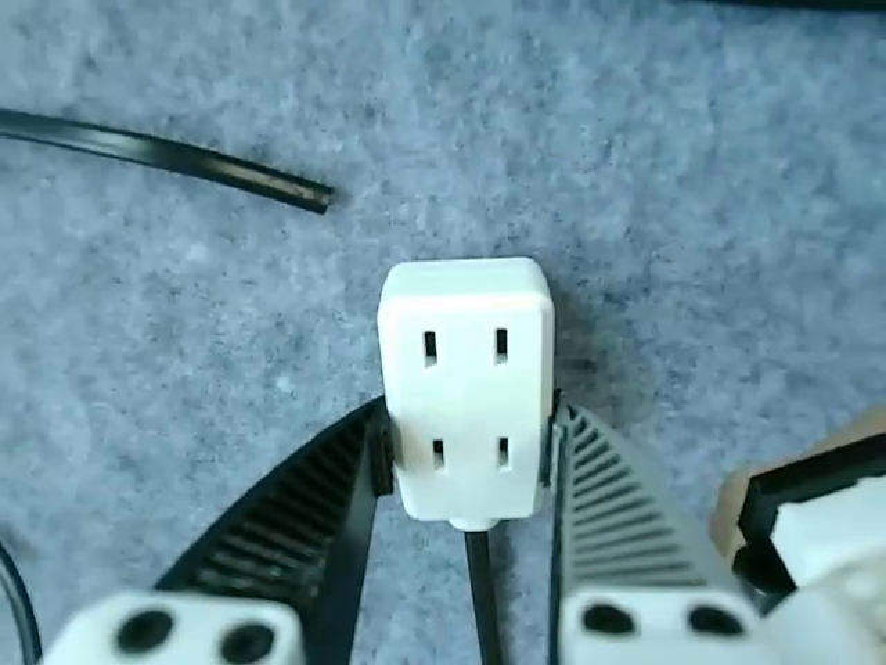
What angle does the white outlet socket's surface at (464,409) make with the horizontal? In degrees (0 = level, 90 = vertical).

4 degrees.

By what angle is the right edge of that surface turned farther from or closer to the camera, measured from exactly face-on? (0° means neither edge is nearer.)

5 degrees closer.

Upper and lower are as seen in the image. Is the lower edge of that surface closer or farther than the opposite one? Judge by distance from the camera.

Farther.

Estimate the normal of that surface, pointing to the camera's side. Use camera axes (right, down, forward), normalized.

[-0.10, 0.46, -0.88]

